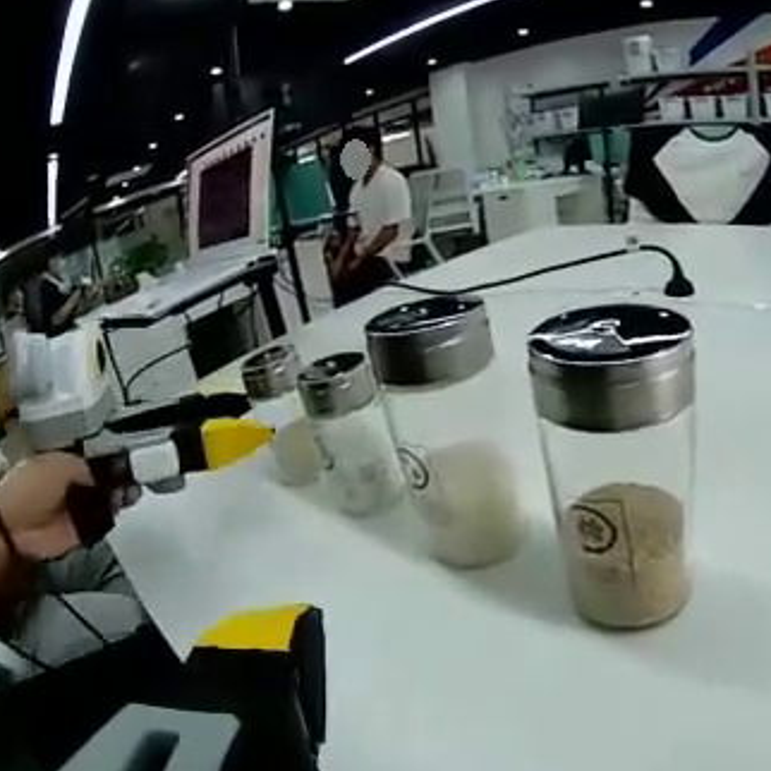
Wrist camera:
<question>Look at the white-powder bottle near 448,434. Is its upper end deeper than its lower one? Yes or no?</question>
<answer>no</answer>
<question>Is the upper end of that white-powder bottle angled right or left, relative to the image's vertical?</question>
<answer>left</answer>
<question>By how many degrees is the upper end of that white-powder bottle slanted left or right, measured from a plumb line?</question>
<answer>0 degrees</answer>
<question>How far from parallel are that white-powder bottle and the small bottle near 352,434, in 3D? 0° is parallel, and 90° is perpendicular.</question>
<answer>2 degrees</answer>
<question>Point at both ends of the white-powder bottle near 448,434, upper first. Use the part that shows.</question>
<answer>415,301 and 488,566</answer>
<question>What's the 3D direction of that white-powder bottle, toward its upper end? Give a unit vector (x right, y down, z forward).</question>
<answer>[-0.27, -0.91, -0.33]</answer>
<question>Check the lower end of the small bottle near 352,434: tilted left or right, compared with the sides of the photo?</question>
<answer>right</answer>
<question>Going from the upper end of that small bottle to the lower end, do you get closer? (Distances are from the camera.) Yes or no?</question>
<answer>no</answer>
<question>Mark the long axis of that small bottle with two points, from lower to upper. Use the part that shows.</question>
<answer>379,511 and 329,356</answer>
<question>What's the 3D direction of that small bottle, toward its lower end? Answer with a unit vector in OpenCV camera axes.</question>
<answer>[0.24, 0.91, 0.35]</answer>
